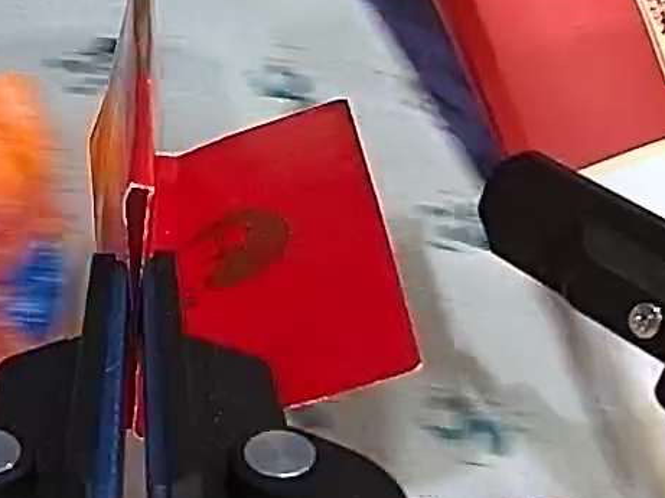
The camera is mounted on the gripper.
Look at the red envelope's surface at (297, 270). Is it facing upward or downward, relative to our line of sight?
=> Up
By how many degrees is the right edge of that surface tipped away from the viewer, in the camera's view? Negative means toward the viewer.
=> -6
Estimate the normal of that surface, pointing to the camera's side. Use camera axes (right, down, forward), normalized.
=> x=-0.05, y=-0.51, z=-0.86
